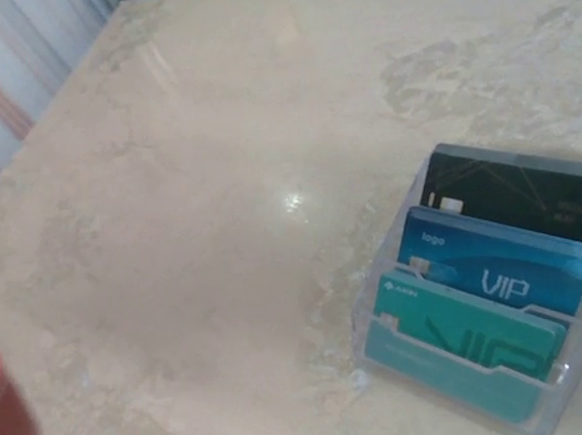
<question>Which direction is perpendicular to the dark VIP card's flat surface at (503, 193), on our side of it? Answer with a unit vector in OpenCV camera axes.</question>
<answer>x=-0.59, y=0.18, z=-0.79</answer>
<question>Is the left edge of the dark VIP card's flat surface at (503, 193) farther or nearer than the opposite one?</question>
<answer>Farther</answer>
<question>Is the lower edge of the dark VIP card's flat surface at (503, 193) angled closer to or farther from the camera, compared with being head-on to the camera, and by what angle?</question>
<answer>9 deg farther from the camera</answer>
